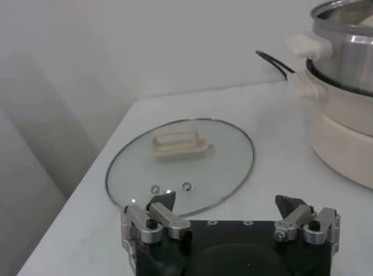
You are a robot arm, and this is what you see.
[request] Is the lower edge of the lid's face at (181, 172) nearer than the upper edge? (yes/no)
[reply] Yes
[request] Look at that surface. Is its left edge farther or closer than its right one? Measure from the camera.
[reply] Farther
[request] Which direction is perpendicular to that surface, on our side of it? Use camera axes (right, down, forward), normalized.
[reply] [-0.20, -0.81, -0.55]
